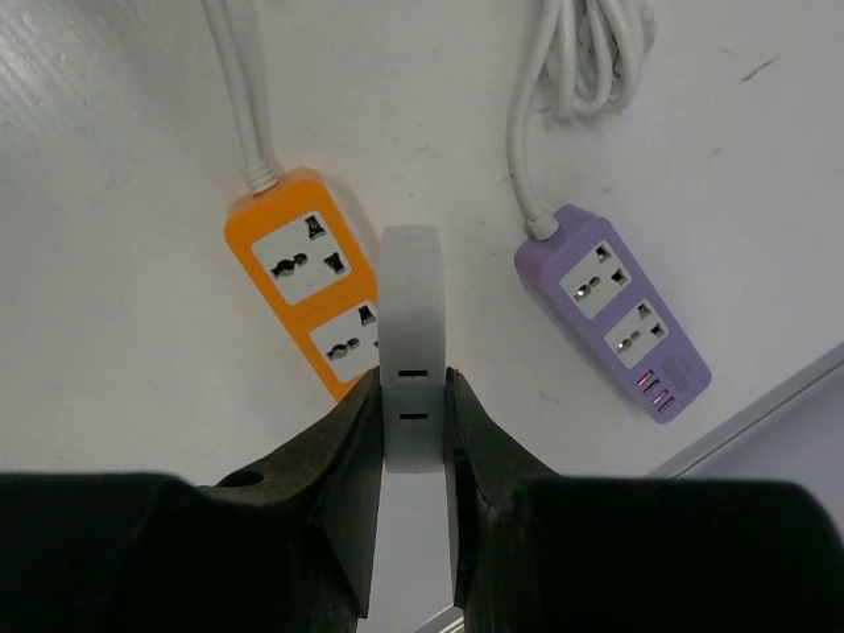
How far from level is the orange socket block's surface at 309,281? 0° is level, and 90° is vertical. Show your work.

Normal (right, down, forward): [0.27, 0.37, -0.89]
Up: [0.26, 0.39, -0.88]
Result: 1 degree.

